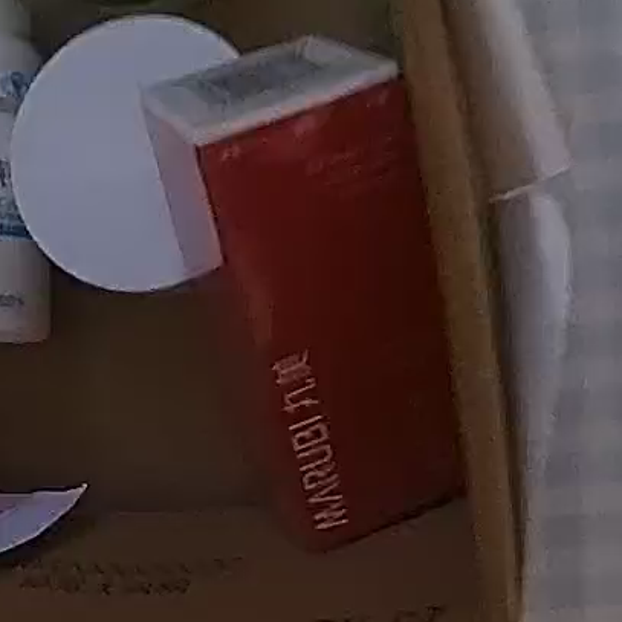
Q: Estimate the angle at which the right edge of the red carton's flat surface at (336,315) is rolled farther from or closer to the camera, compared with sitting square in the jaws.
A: Farther by 10 deg
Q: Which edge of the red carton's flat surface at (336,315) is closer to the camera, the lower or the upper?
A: Upper
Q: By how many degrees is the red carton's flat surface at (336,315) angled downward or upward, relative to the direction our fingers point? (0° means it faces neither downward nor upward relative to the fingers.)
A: Up by 14 deg
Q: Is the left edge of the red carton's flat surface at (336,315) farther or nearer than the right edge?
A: Nearer
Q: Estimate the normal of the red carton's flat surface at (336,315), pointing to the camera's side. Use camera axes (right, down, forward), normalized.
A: (0.26, 0.42, -0.87)
